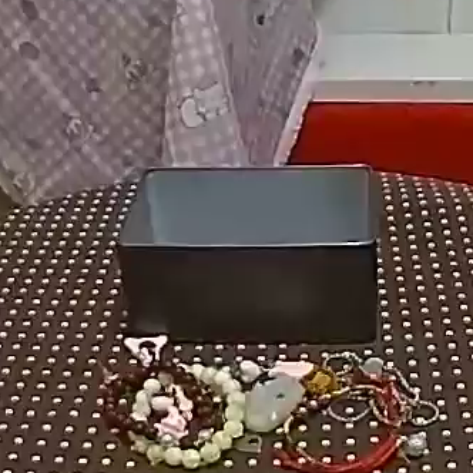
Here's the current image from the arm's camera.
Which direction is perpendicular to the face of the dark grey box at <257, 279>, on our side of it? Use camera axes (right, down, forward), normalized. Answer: x=-0.09, y=0.52, z=-0.85
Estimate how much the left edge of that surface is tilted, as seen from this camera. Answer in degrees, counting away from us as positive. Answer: 5
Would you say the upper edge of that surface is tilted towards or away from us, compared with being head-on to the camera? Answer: Towards.
